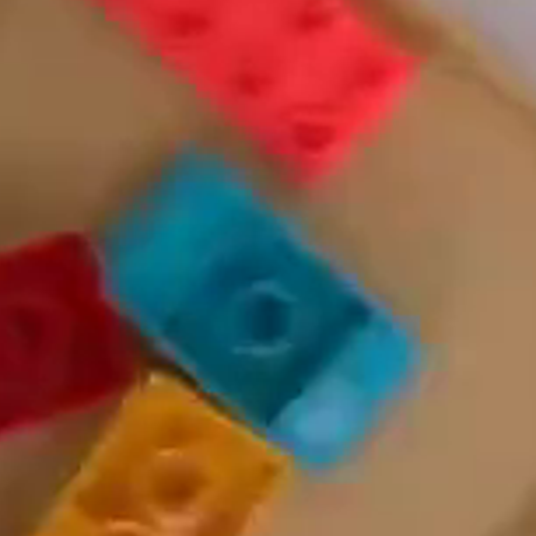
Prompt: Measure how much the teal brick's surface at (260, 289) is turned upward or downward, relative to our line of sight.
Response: down by 1 deg

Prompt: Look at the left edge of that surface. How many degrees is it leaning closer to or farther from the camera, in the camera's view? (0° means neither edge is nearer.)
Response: closer by 4 deg

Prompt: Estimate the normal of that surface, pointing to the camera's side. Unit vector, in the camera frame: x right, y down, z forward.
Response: (0.08, 0.00, -1.00)

